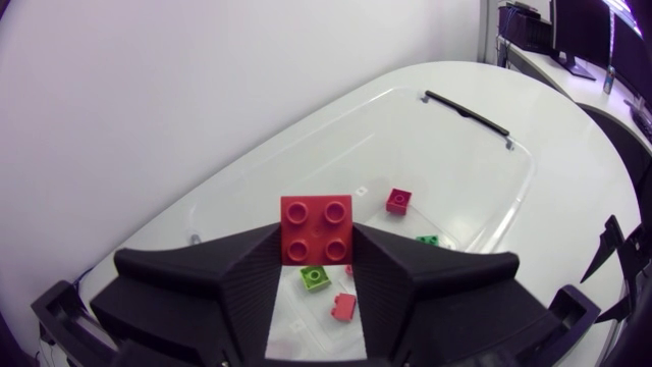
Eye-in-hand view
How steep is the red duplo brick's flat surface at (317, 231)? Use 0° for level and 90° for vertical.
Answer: 34 degrees
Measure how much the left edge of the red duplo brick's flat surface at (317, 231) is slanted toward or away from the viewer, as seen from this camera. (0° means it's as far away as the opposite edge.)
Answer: 2 degrees away
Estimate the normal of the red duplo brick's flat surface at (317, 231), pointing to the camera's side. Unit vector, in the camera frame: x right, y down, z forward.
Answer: x=0.01, y=-0.13, z=-0.99
